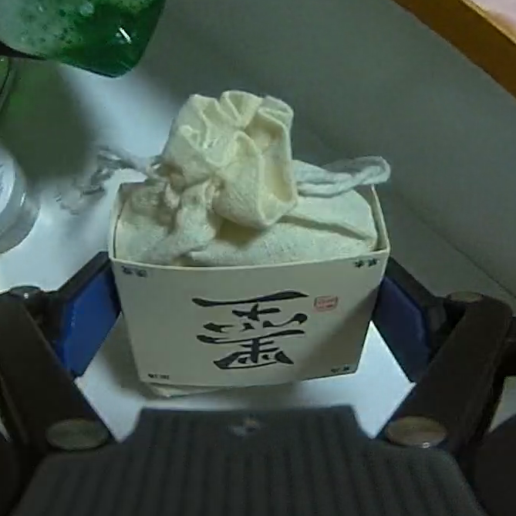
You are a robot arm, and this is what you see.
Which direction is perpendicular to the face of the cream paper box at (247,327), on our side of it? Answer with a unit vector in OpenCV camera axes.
x=0.06, y=0.72, z=-0.69
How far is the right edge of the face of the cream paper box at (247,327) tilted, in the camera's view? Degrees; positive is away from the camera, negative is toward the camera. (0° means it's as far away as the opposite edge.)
4
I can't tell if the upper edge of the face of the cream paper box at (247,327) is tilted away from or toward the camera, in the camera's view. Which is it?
toward the camera
